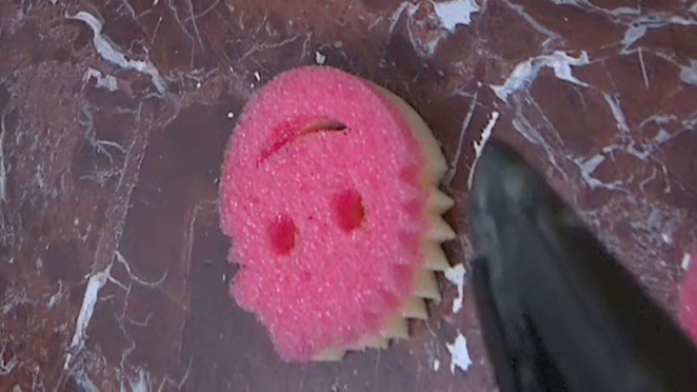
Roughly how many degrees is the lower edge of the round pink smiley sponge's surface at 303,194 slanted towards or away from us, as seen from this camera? Towards by 5 degrees.
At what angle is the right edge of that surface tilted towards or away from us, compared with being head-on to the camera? Towards by 34 degrees.
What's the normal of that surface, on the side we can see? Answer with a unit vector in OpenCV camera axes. (-0.52, -0.07, -0.85)
